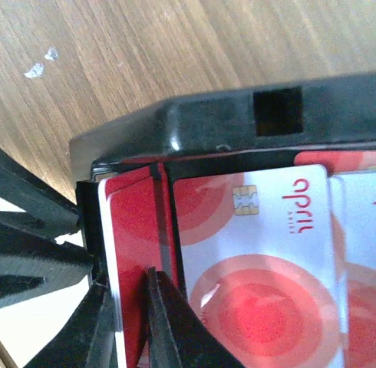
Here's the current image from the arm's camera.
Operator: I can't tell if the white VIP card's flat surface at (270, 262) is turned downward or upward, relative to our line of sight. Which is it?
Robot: Downward.
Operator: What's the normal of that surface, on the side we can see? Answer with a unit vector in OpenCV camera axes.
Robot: [-0.13, 0.22, -0.97]
